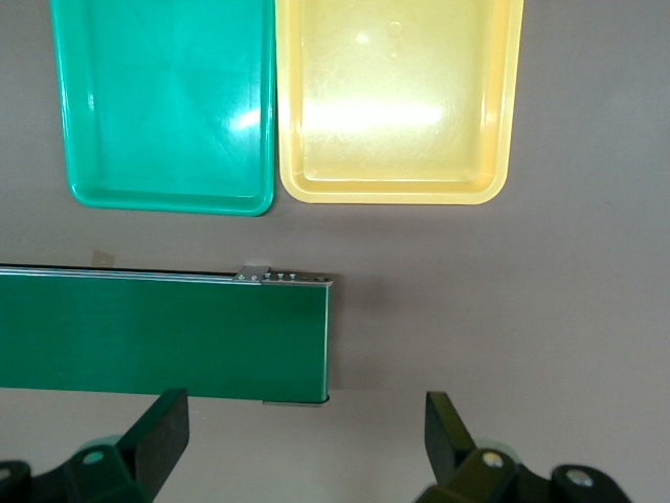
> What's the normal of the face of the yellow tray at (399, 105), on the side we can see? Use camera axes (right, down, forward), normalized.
(-0.04, 0.23, -0.97)
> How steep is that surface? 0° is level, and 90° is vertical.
0 degrees.
